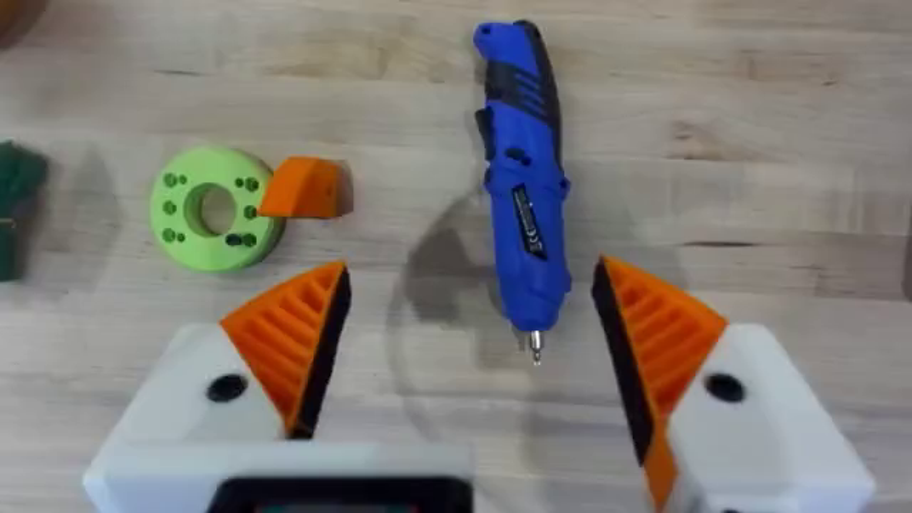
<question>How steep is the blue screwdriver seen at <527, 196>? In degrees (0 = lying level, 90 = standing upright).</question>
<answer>3 deg</answer>
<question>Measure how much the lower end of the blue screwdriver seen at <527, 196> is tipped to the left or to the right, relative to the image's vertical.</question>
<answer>right by 3 deg</answer>
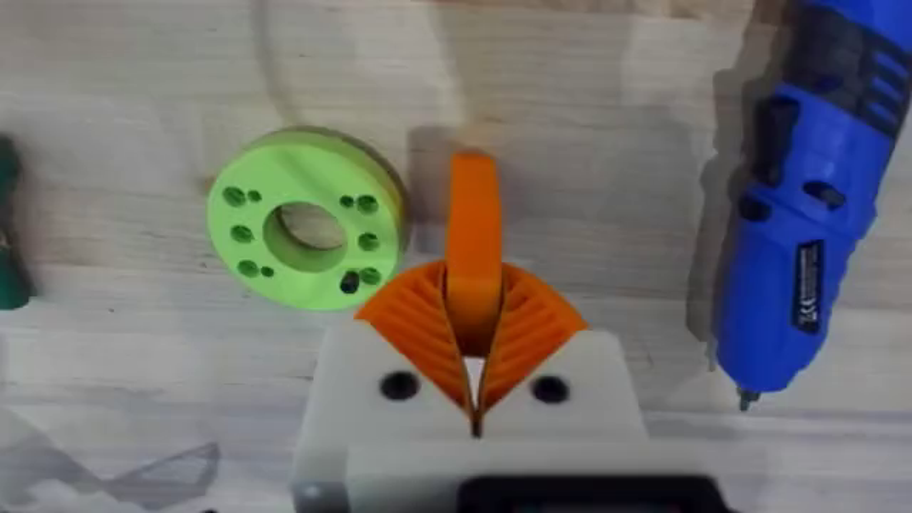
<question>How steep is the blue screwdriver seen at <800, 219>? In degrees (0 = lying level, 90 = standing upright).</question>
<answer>3 deg</answer>
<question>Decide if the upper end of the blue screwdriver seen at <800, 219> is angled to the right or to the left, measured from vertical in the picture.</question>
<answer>right</answer>
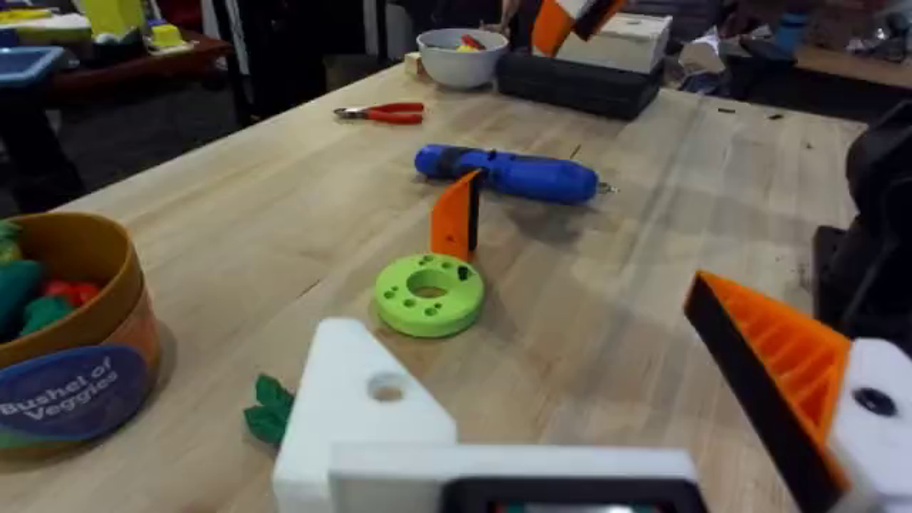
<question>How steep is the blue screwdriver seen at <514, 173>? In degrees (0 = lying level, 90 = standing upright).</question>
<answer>0 deg</answer>
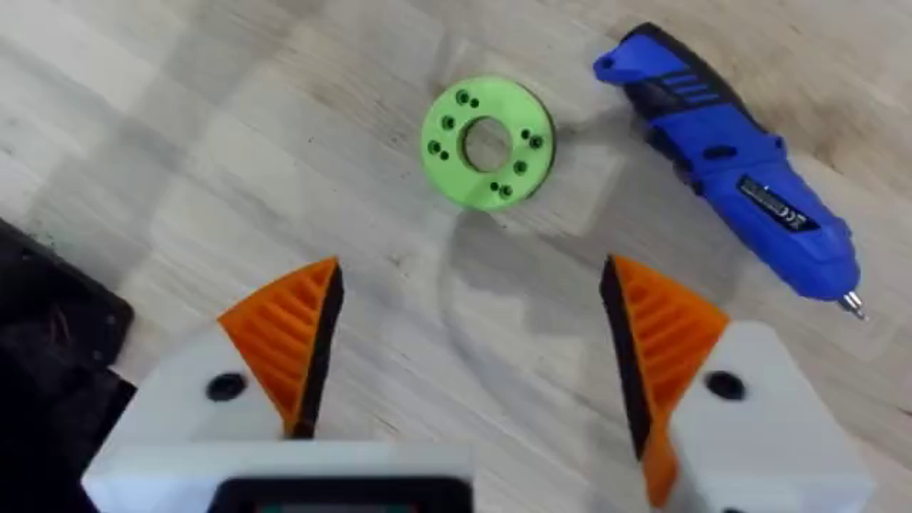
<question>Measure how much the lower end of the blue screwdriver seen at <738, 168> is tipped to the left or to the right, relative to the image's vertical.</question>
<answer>right by 38 deg</answer>
